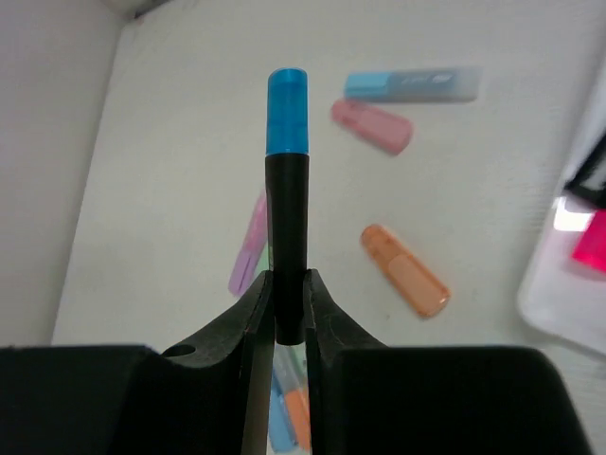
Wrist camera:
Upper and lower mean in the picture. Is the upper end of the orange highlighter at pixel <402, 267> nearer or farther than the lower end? Farther
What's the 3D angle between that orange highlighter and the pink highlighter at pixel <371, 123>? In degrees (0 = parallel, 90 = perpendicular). 12°
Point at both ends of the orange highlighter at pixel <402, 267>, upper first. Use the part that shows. <367, 227> and <440, 310>
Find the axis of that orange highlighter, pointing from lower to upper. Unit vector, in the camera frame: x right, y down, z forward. x=-0.49, y=-0.67, z=0.55
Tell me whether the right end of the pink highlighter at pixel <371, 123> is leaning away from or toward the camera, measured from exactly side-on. Toward
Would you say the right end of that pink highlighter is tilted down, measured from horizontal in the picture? Yes
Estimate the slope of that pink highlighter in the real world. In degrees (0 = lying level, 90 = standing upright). 0°
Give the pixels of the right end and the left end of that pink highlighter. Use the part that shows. <409, 142> and <333, 105>
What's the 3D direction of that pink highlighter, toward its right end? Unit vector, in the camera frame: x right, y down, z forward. x=0.64, y=0.52, z=-0.57
